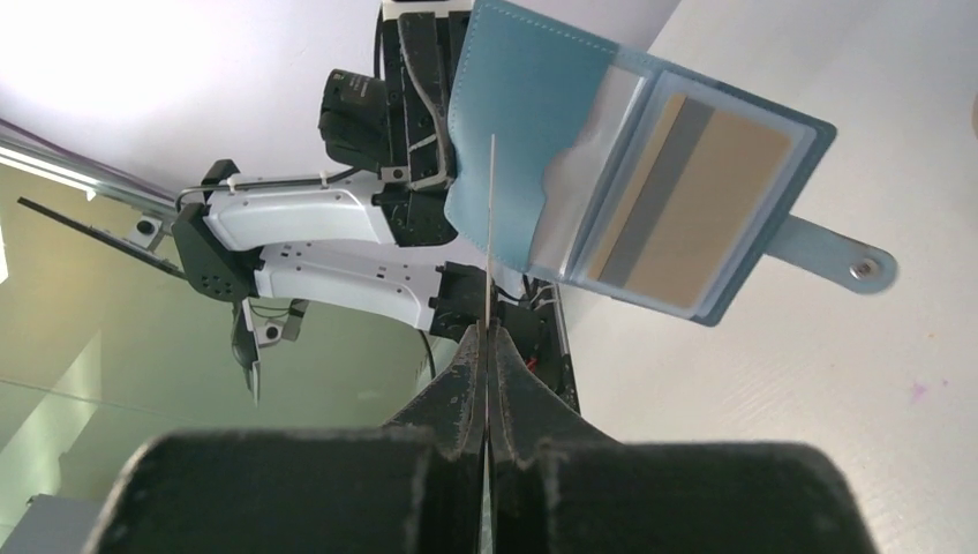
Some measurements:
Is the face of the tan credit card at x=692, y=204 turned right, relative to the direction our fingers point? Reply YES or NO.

NO

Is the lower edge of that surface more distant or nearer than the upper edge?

more distant

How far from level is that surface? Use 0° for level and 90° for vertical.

76 degrees

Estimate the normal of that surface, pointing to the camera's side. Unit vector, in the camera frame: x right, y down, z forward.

x=-0.19, y=0.50, z=-0.84

